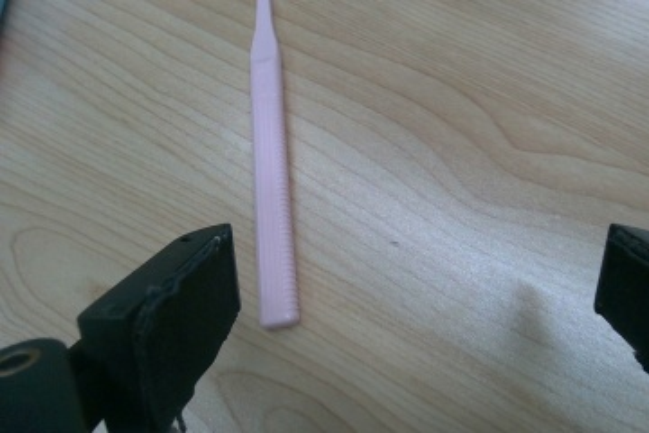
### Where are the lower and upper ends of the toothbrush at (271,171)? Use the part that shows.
(278,327) and (264,0)

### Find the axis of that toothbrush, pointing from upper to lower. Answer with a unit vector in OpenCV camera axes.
(0.08, 0.94, -0.32)

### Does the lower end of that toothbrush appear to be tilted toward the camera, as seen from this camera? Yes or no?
yes

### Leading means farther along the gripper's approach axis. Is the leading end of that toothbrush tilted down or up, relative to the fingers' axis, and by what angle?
54° up

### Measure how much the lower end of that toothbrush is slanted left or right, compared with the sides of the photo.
2° right

